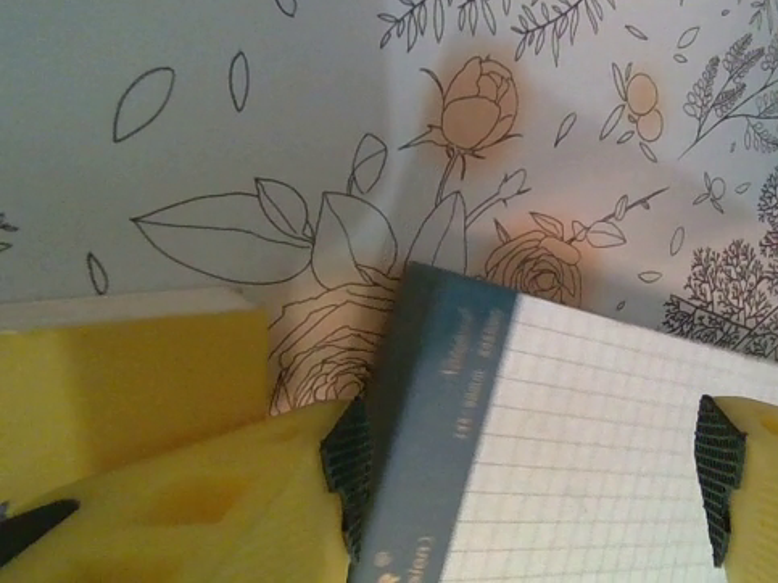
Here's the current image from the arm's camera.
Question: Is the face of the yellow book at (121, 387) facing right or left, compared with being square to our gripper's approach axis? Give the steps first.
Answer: Normal (right, down, forward): [0.44, 0.16, -0.88]
Fingers: [0.18, -0.56, 0.81]
Result: Right.

